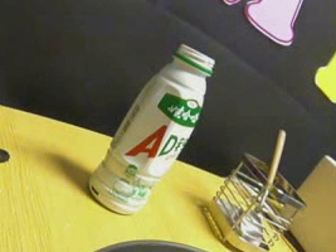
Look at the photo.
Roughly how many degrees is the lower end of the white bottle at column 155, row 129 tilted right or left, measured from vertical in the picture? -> Left by 28 degrees
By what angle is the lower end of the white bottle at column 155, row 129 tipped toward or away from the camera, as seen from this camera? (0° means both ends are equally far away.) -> Away from the camera by 7 degrees
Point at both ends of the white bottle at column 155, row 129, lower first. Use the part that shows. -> column 109, row 208 and column 194, row 49
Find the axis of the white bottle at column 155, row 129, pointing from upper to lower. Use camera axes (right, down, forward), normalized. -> x=-0.46, y=0.88, z=0.09
